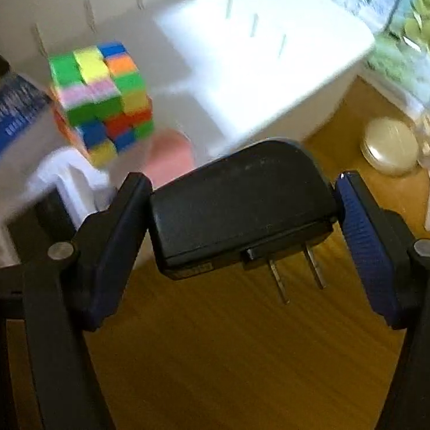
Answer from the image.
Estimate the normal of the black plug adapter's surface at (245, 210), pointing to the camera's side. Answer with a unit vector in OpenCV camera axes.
x=-0.07, y=-0.26, z=-0.96
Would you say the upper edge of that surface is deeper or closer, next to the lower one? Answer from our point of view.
deeper
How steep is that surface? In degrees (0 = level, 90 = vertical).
9 deg
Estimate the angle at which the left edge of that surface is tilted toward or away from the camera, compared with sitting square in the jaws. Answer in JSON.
{"direction": "none", "degrees": 0}
